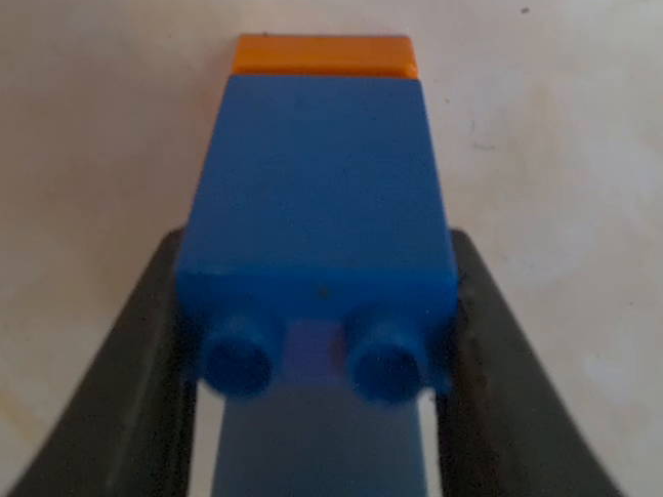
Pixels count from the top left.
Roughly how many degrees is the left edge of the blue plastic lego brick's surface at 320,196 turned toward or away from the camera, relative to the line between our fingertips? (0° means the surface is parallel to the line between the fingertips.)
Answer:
1° toward the camera.
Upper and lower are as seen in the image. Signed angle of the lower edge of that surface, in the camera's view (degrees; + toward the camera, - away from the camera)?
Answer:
54
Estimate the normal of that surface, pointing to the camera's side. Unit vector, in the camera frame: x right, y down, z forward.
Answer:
(0.02, -0.78, -0.63)
